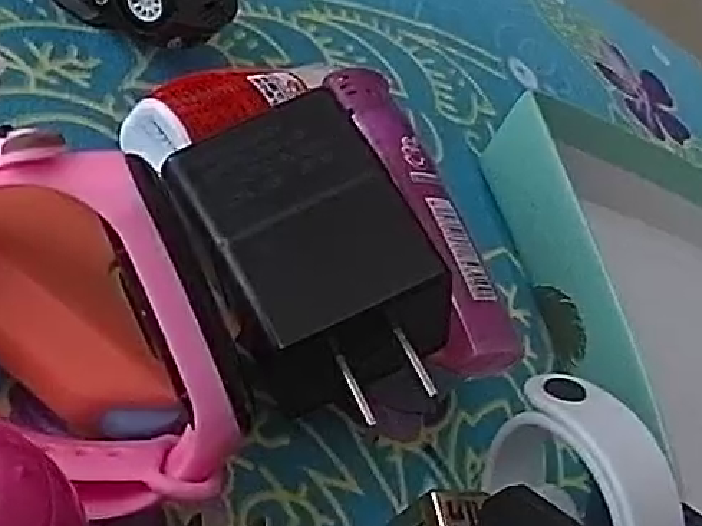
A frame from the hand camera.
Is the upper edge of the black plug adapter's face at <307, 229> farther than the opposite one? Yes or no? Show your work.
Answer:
Normal (right, down, forward): x=-0.05, y=-0.53, z=-0.85
Result: yes
